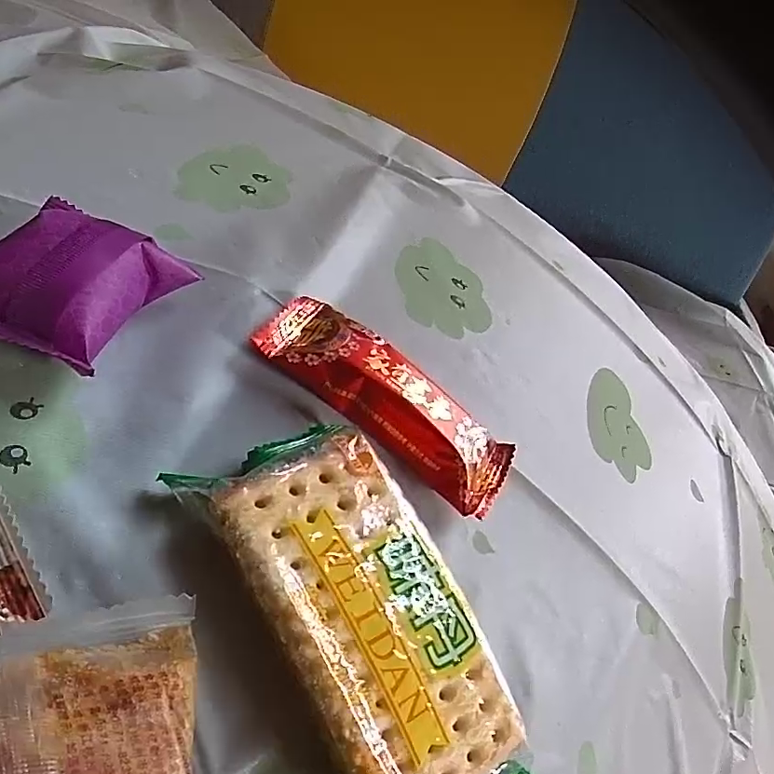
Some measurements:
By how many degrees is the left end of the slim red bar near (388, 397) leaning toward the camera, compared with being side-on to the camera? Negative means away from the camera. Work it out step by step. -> Ends: left (265, 310); right (499, 498)
Axis, right to left (right, down, forward): [-0.80, -0.60, 0.04]
Result: -2
